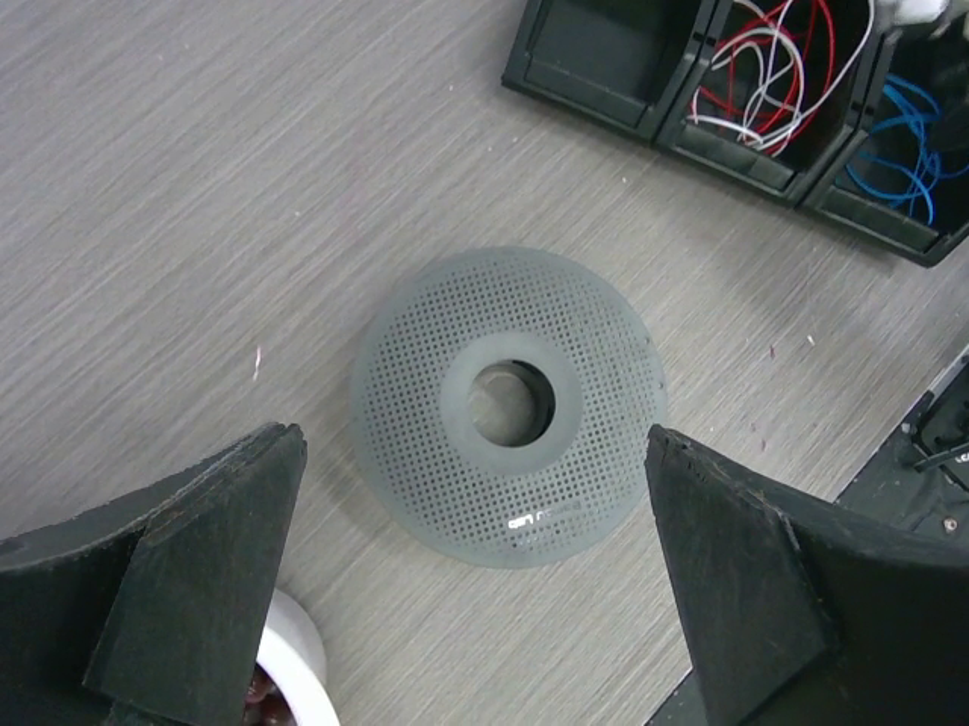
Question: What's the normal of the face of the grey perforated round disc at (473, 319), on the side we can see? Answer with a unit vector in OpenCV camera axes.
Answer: (0.10, -0.13, -0.99)

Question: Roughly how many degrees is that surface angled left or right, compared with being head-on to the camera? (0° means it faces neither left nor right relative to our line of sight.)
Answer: 5 deg right

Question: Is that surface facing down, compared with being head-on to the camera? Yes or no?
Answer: No

